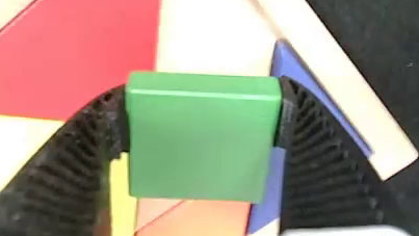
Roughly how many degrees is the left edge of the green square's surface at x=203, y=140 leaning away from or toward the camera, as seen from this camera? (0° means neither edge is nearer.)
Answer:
away from the camera by 2 degrees
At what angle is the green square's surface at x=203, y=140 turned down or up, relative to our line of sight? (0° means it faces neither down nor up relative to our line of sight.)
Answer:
down by 38 degrees
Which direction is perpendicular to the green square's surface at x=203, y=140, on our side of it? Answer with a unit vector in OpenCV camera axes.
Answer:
(-0.02, 0.58, -0.81)
